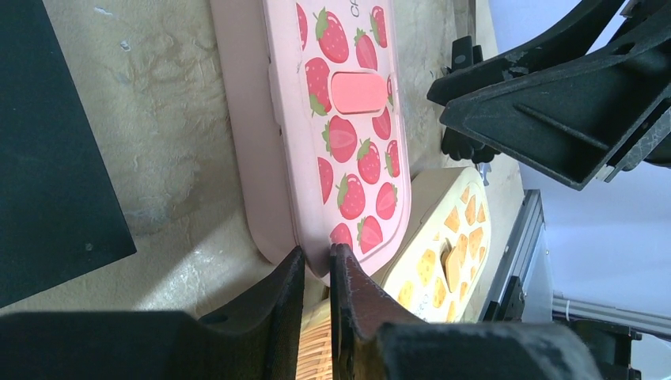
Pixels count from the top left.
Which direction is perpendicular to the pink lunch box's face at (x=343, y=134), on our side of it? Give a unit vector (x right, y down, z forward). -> [0.77, 0.01, -0.64]
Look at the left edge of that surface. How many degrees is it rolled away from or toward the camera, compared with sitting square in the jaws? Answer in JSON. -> {"direction": "toward", "degrees": 50}
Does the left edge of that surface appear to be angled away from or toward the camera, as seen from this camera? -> toward
